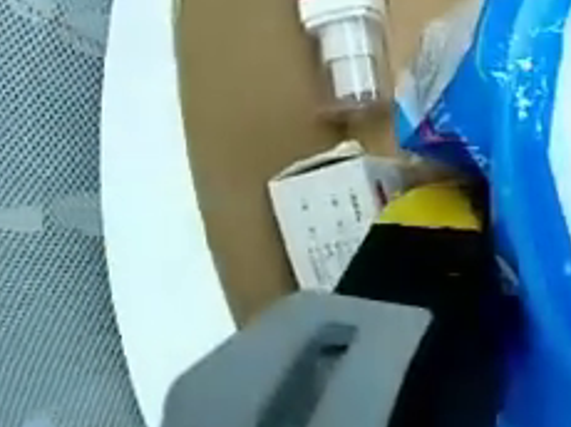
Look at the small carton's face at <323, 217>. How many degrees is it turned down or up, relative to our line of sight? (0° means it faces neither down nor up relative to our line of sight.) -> Down by 4°.
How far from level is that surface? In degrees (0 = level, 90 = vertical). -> 4°.
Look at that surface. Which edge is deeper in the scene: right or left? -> The left edge.
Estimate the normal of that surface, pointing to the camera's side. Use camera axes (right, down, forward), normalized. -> x=-0.45, y=0.06, z=-0.89
